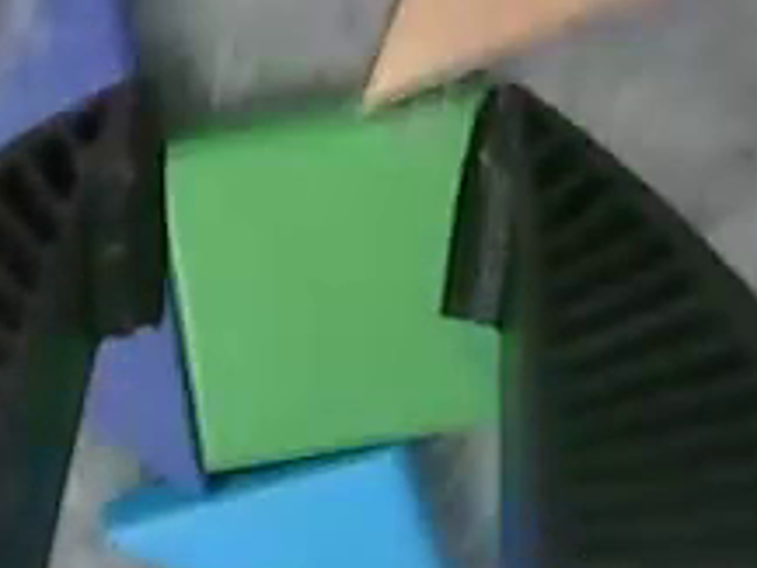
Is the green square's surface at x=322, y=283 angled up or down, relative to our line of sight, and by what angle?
down by 26°

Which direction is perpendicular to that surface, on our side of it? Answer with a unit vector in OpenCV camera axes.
[0.08, 0.43, -0.90]

